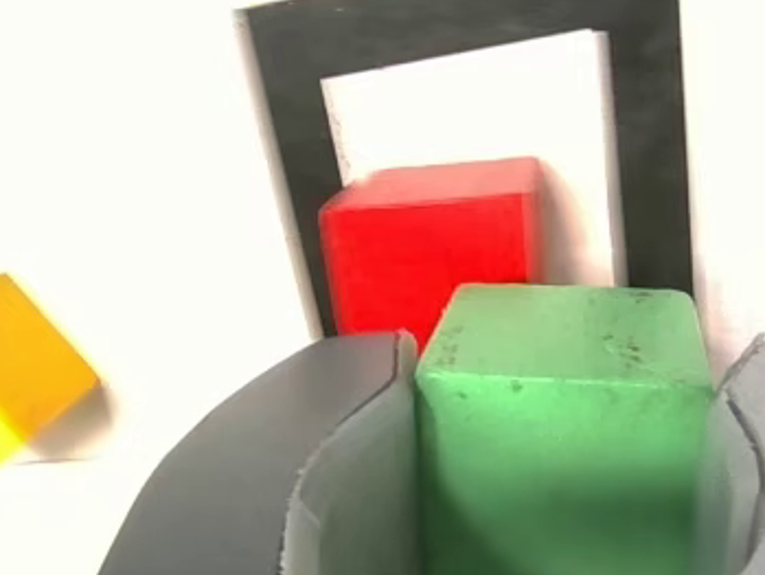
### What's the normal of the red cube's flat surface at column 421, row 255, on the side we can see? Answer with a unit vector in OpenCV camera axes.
[-0.22, 0.31, -0.92]

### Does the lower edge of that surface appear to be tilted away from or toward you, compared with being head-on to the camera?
Away

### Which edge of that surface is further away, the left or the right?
Left

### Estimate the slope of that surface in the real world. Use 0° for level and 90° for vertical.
0°

